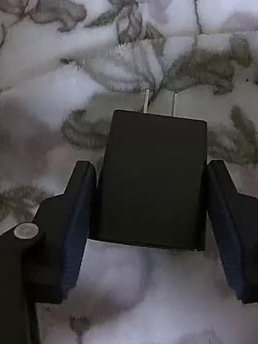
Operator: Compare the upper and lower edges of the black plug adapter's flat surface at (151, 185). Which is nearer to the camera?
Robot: The lower edge
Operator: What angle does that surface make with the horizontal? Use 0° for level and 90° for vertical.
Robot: 5 deg
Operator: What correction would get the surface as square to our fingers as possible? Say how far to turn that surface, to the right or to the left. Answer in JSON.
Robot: {"turn": "left", "degrees": 3}
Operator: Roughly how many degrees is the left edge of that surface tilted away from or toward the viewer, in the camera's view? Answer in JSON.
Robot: {"direction": "toward", "degrees": 4}
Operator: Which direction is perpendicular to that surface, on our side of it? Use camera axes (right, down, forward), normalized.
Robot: [0.00, -0.25, -0.97]
